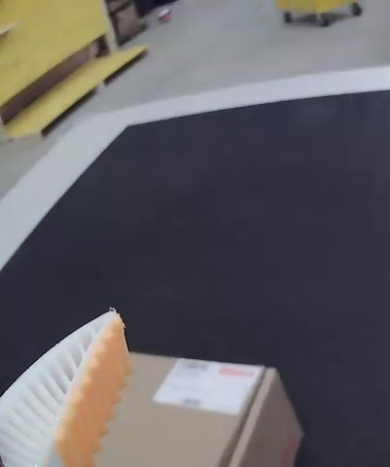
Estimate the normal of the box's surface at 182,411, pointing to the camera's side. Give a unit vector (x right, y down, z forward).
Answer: x=-0.33, y=-0.81, z=-0.48
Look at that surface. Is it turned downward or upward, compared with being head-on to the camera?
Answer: up
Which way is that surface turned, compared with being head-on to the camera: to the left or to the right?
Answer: left
